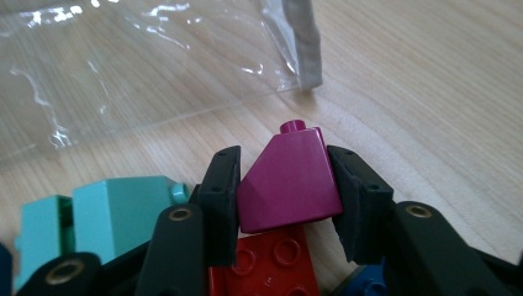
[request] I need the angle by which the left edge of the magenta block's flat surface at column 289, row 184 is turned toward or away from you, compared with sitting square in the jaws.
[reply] 6 degrees away from me
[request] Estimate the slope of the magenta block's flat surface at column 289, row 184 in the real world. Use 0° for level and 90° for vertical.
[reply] 4 degrees
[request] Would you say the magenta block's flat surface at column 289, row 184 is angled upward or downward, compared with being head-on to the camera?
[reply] upward
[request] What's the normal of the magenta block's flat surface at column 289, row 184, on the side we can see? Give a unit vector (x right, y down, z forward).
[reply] (-0.10, -0.38, -0.92)
